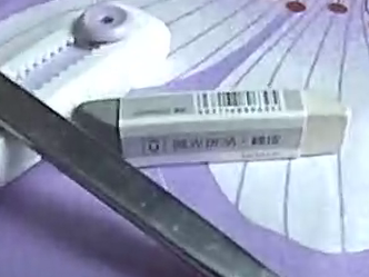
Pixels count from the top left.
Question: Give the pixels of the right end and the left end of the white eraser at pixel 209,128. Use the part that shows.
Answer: 347,130 and 72,131

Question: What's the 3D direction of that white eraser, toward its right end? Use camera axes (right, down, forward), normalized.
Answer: x=1.00, y=-0.01, z=0.03

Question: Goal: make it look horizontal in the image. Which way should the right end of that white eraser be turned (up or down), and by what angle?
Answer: 0°

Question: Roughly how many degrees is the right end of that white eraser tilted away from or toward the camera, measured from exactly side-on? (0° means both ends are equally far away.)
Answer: 4° away from the camera

